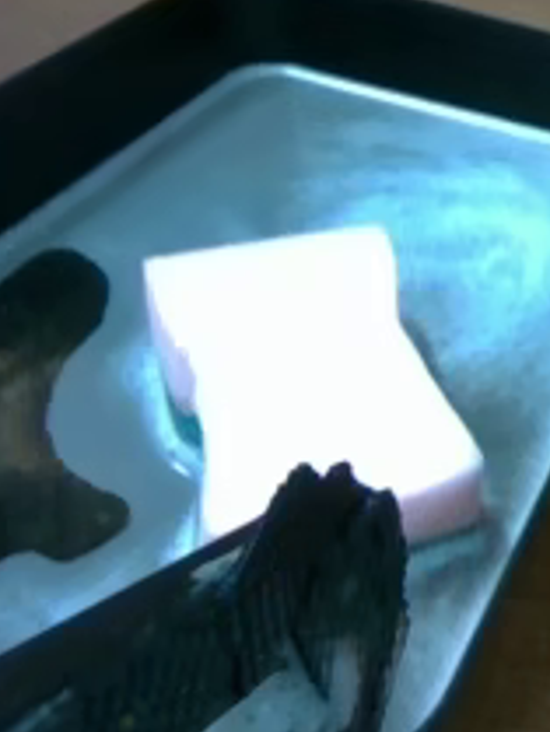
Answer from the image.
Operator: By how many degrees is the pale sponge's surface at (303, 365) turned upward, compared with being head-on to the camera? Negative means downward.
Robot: 47
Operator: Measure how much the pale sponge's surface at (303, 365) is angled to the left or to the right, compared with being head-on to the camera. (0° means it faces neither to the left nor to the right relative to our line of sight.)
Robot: To the left by 6°
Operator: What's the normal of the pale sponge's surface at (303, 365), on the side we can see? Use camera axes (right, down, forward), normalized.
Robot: [-0.08, -0.72, -0.68]
